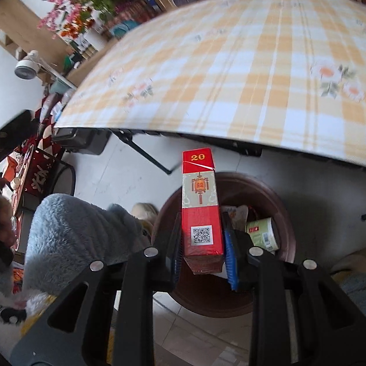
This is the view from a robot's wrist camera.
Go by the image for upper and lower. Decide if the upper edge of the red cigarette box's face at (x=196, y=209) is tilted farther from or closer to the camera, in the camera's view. Farther.
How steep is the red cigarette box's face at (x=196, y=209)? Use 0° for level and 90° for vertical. 25 degrees.
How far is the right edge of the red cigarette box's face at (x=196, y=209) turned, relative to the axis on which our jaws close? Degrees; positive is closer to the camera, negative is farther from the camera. 4
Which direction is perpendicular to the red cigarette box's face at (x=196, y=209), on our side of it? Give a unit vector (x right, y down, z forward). [-0.16, -0.60, -0.78]
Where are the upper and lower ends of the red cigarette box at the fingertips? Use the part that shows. (x=196, y=148) and (x=206, y=274)
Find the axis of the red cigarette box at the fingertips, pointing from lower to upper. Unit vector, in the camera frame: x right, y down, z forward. [-0.01, -0.80, 0.60]
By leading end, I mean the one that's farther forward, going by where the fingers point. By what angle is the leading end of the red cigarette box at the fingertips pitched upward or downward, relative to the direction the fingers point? Up by 36 degrees.
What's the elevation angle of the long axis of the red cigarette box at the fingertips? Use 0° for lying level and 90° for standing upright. 14 degrees.
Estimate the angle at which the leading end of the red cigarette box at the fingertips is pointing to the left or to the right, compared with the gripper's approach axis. Left by 5 degrees.
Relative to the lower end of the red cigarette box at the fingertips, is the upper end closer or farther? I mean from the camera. Farther.
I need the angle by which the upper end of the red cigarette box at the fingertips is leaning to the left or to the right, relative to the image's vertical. Left by 5 degrees.
